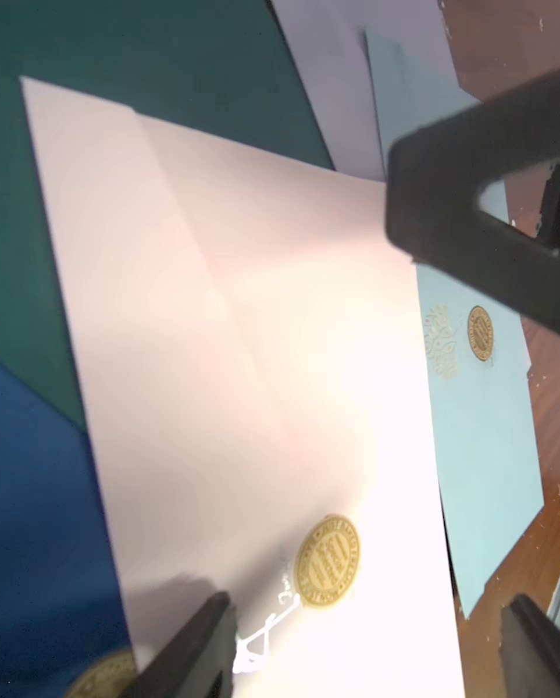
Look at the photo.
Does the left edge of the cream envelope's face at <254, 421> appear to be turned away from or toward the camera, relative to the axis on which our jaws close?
Toward.
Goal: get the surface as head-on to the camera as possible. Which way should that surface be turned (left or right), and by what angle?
Turn it left by 30°.
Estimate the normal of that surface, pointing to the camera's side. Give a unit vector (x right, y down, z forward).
[0.54, -0.07, -0.84]
